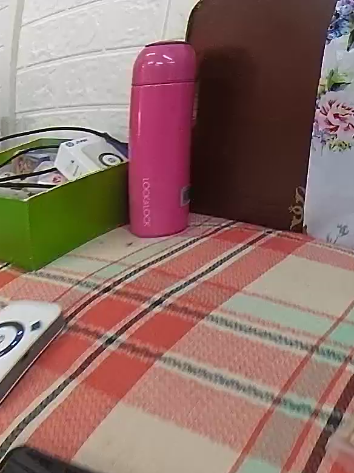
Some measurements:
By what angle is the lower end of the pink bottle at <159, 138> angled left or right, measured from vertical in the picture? Left by 2 degrees
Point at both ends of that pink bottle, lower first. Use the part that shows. <160, 236> and <166, 41>
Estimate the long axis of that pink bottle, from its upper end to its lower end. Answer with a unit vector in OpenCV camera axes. (0.07, 0.95, 0.31)
